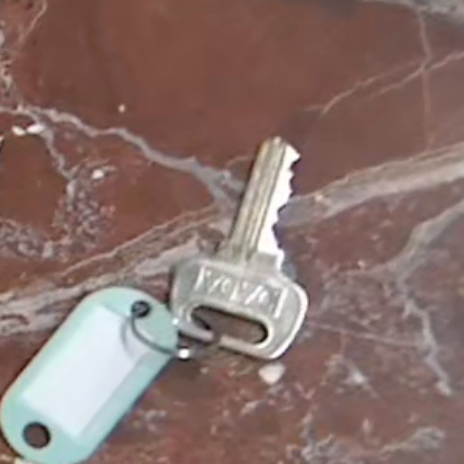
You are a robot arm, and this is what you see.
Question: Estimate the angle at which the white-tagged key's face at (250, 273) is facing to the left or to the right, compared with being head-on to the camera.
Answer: 8 degrees right.

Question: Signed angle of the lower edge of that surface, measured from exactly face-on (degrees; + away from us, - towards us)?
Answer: -19

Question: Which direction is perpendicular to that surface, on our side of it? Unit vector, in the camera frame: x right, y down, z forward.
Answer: x=0.12, y=-0.34, z=-0.93

